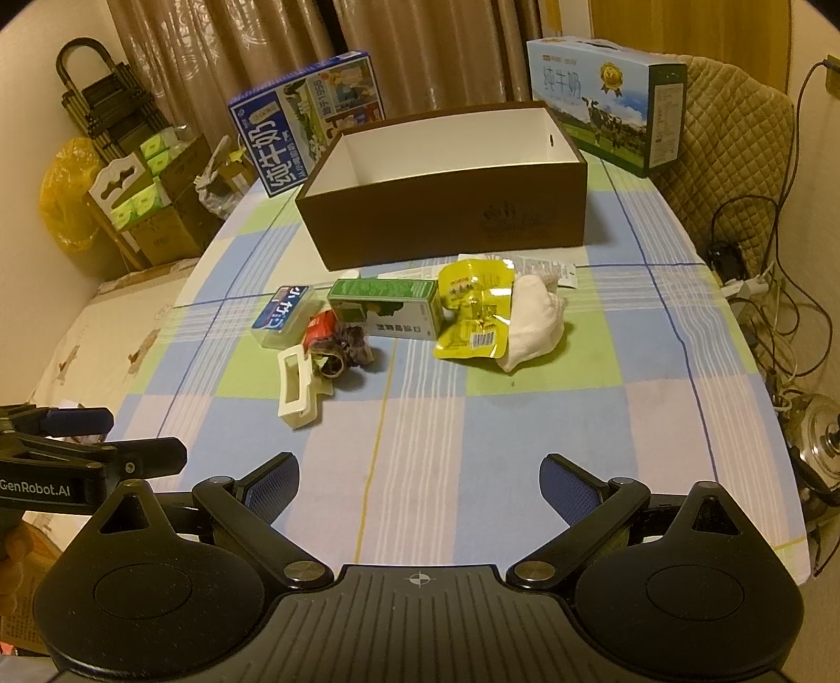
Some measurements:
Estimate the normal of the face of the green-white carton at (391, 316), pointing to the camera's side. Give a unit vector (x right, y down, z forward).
[-0.28, 0.72, -0.63]
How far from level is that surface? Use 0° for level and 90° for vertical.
86°
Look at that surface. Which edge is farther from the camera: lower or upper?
Lower
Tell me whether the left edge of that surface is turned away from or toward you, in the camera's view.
Away
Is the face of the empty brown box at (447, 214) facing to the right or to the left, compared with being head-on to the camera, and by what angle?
1° left
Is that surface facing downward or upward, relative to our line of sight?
Down
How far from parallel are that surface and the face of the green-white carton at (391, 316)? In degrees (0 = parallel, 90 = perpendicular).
13°
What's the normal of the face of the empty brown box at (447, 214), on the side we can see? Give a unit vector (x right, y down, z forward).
[-0.07, 0.78, -0.62]
